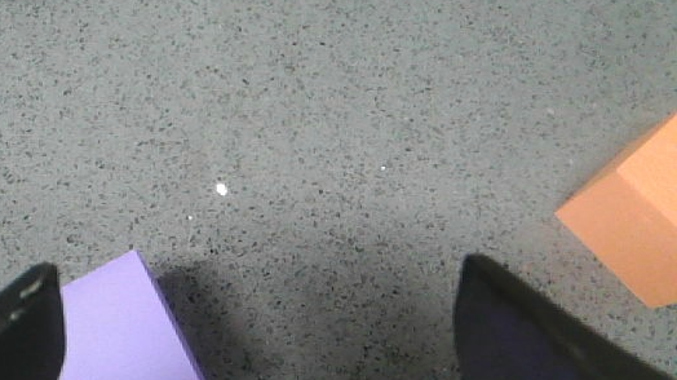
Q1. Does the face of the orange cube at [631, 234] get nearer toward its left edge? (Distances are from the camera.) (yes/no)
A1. No

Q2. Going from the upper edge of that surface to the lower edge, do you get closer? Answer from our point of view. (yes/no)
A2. No

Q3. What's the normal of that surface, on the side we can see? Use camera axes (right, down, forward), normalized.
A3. [-0.76, 0.58, -0.29]

